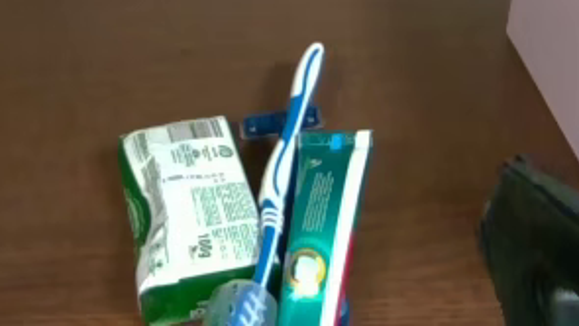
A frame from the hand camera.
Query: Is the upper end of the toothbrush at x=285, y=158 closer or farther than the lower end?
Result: Farther.
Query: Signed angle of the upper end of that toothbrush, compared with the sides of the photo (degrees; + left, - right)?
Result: -14
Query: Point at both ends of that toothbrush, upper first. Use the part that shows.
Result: x=313, y=42 and x=254, y=284
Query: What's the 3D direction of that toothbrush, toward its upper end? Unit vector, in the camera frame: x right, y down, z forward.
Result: [0.18, -0.70, 0.69]
